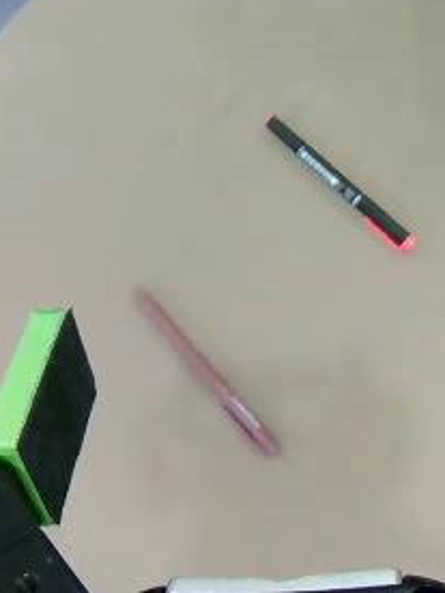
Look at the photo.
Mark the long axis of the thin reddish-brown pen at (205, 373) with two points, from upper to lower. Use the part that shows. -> (137, 290) and (276, 454)
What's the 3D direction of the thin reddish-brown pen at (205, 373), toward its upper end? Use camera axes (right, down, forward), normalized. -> x=-0.63, y=-0.75, z=0.20
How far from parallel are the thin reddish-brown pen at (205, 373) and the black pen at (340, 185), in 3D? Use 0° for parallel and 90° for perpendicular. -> 4 degrees
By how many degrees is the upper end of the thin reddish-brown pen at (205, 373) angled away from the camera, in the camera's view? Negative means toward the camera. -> 8
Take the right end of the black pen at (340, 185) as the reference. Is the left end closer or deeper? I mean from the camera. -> deeper
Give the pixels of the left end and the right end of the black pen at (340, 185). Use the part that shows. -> (268, 119) and (413, 251)
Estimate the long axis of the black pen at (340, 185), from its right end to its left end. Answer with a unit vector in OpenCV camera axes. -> x=-0.69, y=-0.70, z=0.18
